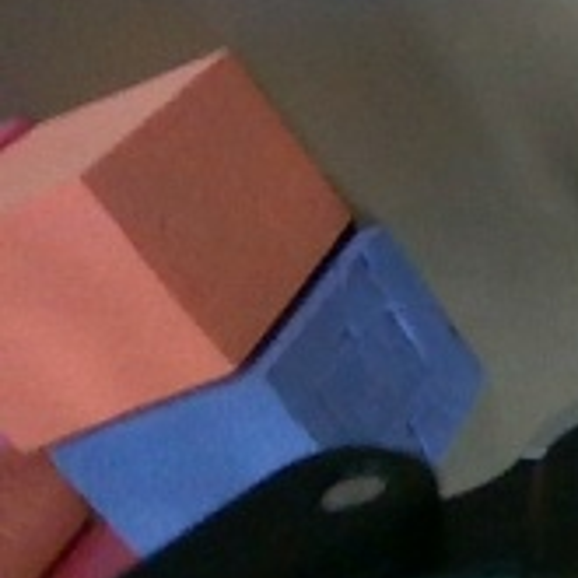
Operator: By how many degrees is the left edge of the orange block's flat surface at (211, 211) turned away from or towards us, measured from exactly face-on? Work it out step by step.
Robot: Normal (right, down, forward): (0.72, -0.27, -0.63)
Result: 47 degrees towards us
